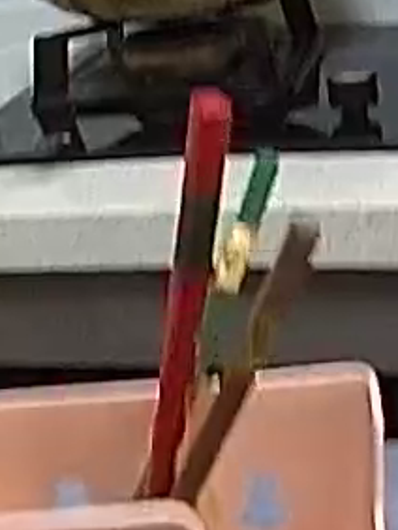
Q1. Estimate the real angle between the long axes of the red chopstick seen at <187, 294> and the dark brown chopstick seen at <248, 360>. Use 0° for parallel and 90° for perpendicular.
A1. 15°.

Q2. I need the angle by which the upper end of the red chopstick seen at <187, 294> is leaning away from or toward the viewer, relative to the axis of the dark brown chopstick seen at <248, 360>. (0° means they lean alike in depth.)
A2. Toward the viewer by 8°.

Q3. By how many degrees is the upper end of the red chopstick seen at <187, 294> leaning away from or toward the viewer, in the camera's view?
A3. Toward the viewer by 34°.

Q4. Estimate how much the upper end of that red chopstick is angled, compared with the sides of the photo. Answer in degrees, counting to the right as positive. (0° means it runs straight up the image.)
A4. 8

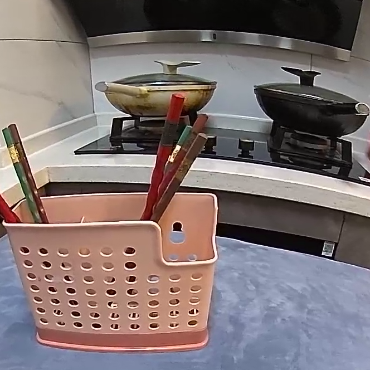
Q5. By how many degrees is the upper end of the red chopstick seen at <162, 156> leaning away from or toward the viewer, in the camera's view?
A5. Toward the viewer by 23°.

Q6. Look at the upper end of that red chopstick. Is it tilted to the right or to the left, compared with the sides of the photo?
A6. To the right.

